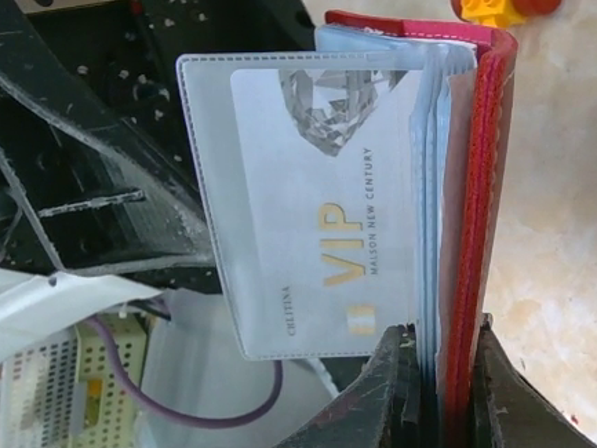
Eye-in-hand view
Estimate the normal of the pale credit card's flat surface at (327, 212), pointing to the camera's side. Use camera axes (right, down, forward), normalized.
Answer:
x=-0.21, y=0.39, z=-0.90
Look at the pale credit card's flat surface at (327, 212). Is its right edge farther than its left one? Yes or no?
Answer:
no
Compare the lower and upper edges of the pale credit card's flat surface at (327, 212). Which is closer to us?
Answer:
upper
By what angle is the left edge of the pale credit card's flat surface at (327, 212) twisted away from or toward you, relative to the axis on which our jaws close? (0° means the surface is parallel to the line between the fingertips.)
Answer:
1° toward
